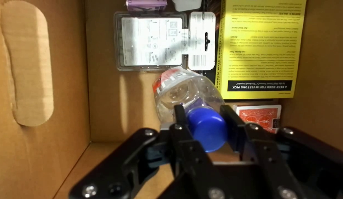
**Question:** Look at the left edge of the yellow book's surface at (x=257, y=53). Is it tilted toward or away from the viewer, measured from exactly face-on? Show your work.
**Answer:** Normal (right, down, forward): (0.10, 0.20, -0.98)
Result: toward

